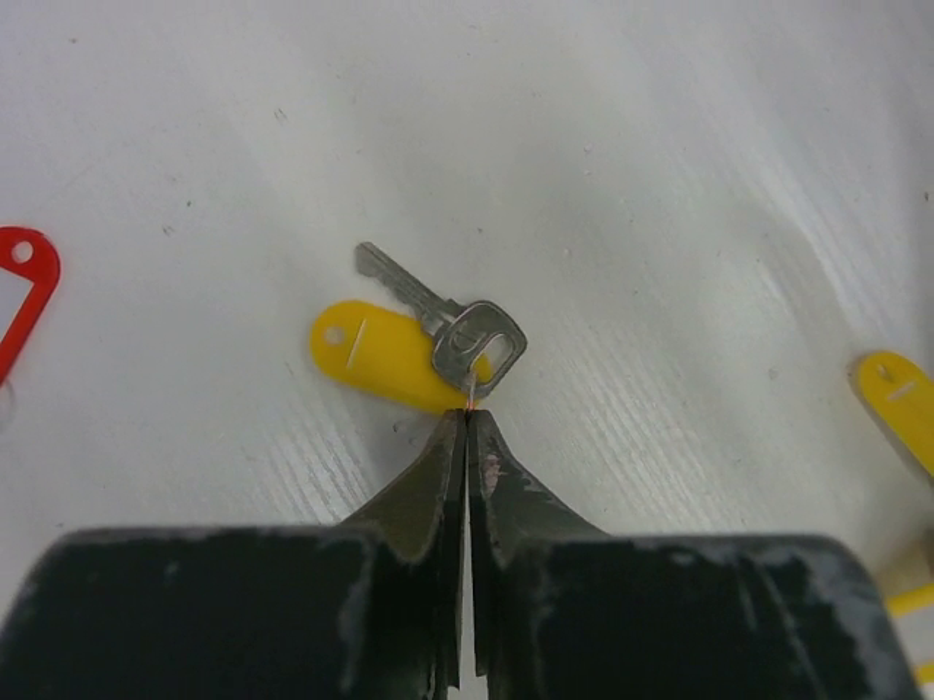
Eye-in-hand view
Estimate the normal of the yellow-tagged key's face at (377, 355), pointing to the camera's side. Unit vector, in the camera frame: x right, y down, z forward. [0.03, -0.07, -1.00]
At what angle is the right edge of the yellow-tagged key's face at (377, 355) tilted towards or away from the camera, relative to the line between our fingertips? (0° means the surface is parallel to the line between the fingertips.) 3 deg away from the camera
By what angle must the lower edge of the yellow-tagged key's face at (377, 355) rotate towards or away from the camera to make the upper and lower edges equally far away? turn it 4 deg away from the camera
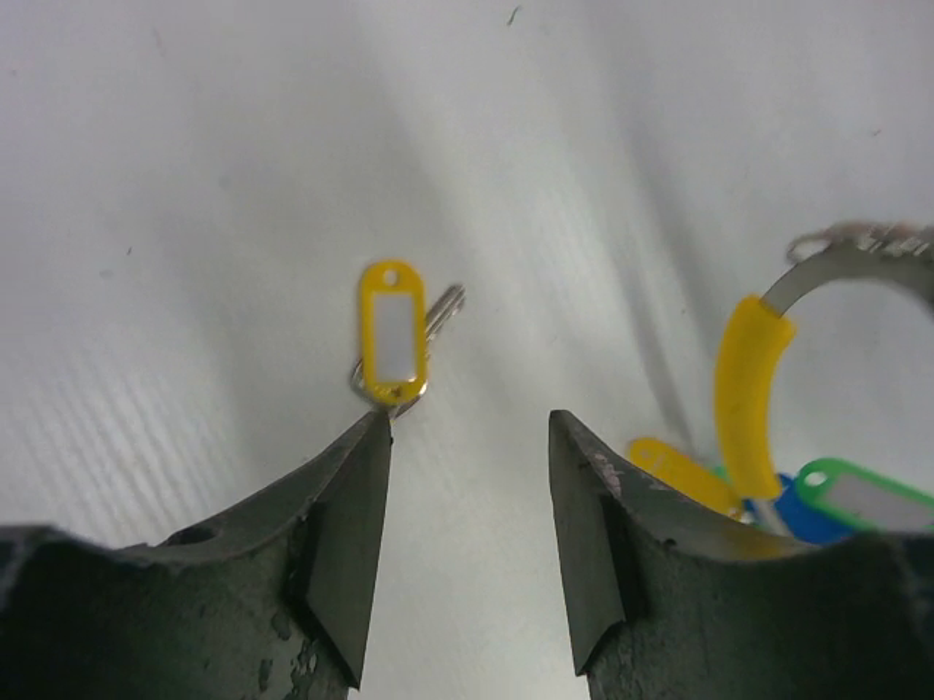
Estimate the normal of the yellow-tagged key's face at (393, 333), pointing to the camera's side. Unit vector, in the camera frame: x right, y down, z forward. [0.38, 0.01, -0.93]
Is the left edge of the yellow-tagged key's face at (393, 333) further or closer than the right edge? closer
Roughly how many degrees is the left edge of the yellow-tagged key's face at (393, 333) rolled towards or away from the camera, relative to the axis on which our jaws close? 23 deg towards the camera
